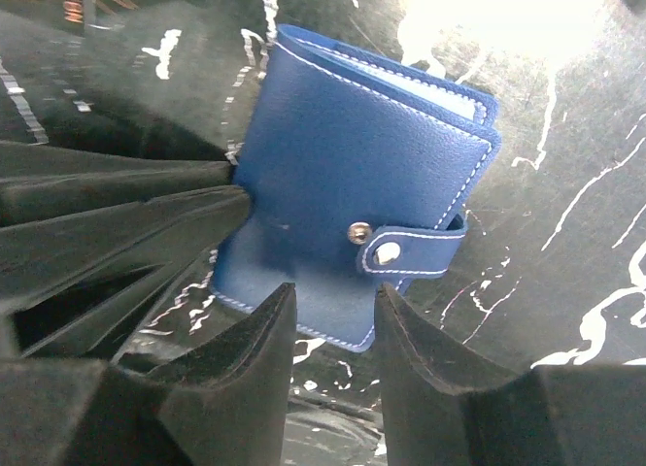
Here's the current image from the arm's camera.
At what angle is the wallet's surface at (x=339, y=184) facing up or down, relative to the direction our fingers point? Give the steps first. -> Normal (right, down, forward): (-0.15, 0.50, -0.85)
Fingers: (0.01, -0.76, 0.65)
Result: 19 deg up.
